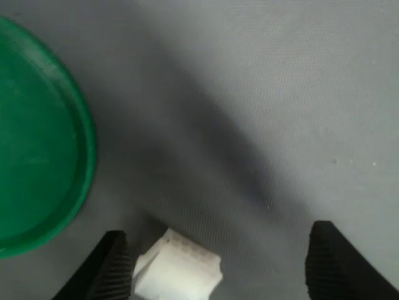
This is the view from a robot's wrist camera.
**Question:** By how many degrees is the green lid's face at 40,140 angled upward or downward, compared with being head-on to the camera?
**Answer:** 18 degrees down

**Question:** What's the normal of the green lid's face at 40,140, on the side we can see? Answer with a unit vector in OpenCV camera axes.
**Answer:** (0.01, 0.31, -0.95)

